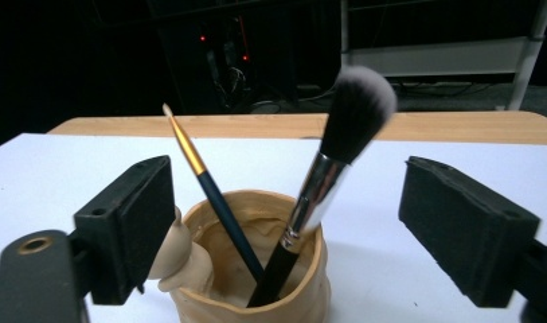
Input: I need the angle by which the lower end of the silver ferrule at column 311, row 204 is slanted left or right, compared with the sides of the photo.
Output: 25 deg left
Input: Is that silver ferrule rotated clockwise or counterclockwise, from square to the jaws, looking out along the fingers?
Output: clockwise
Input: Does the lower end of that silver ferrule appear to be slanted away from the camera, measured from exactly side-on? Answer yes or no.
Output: yes
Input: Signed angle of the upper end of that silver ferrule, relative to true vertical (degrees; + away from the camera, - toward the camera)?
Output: 19
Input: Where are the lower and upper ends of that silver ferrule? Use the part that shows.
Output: column 289, row 250 and column 333, row 158
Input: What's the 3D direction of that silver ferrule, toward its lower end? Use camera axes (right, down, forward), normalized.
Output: [-0.36, 0.89, 0.29]
